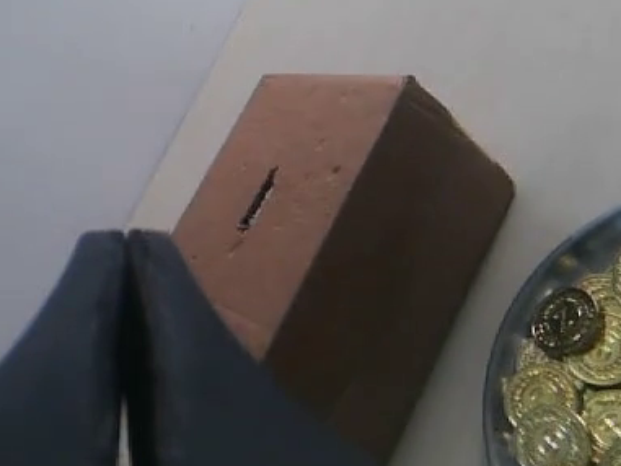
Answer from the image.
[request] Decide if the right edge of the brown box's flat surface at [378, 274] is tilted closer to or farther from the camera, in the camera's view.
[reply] Farther
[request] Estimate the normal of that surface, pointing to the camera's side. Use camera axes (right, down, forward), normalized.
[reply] x=0.62, y=0.16, z=-0.76
